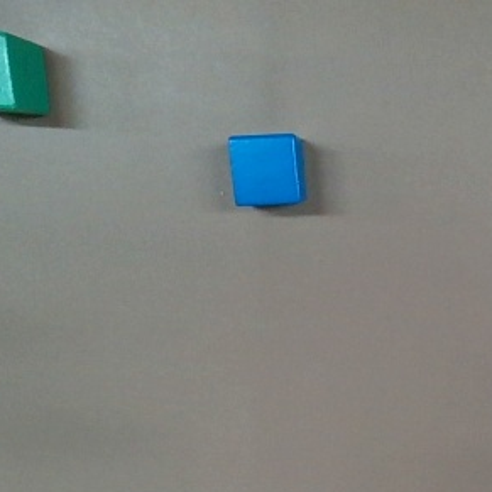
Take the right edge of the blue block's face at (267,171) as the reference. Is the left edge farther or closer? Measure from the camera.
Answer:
farther
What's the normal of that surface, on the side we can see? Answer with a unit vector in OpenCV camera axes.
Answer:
(-0.23, 0.06, -0.97)
